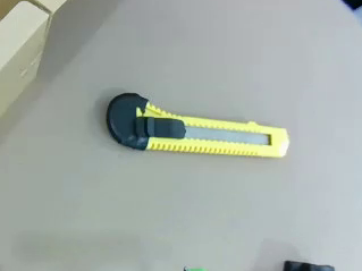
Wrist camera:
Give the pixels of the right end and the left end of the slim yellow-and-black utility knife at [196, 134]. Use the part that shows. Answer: [288, 147] and [105, 122]
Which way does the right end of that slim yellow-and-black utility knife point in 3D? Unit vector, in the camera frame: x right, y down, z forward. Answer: x=0.89, y=0.11, z=0.44
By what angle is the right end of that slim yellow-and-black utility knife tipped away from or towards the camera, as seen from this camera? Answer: away by 30 deg
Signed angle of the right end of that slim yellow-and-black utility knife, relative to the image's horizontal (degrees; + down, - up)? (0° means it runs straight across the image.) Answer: 8
